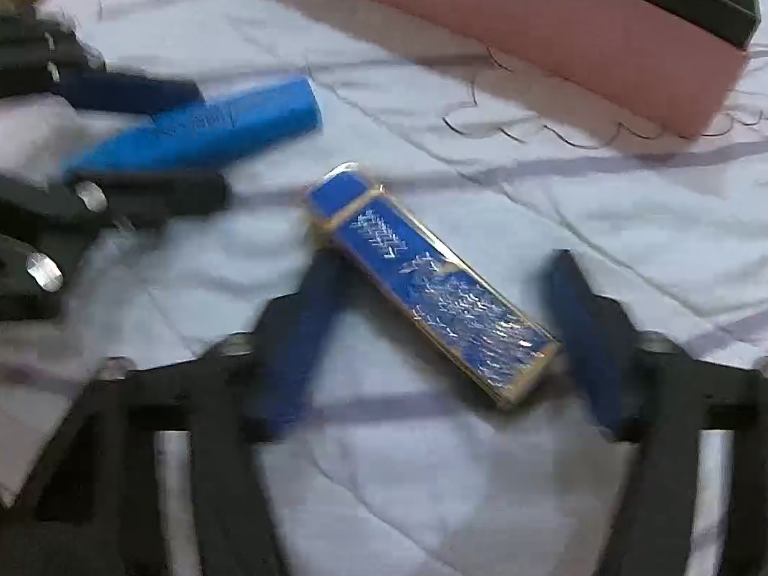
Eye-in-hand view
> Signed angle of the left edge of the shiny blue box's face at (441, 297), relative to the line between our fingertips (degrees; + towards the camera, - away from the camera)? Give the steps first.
Normal (right, down, forward): (-0.08, -0.33, -0.94)
Line between the fingertips: (0.99, 0.02, -0.12)
Result: 1
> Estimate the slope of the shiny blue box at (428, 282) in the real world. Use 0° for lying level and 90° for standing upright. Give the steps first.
Ends: left (324, 177); right (537, 381)
Axis, right to left (right, down, forward): (-0.66, -0.69, 0.31)
Up: (-0.06, -0.34, -0.94)
Result: 1 deg.
